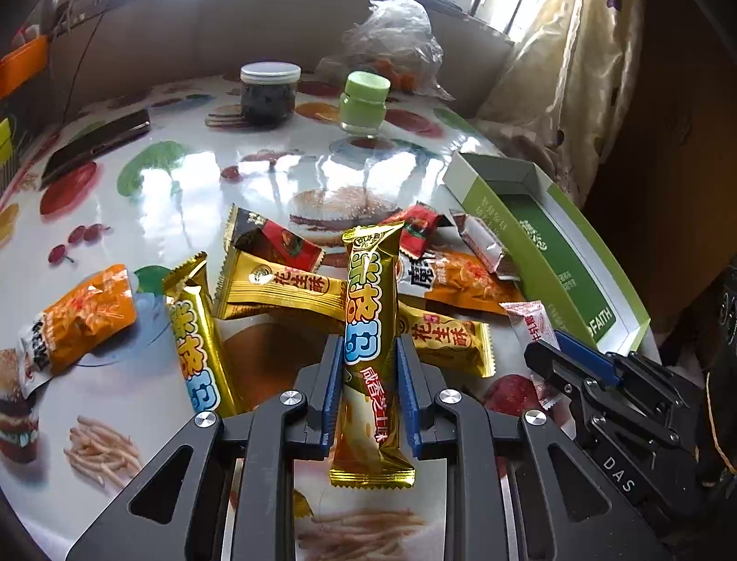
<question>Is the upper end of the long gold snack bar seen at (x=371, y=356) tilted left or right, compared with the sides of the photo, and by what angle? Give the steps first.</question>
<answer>Ends: upper (x=374, y=222); lower (x=366, y=487)
Result: right by 2 degrees</answer>
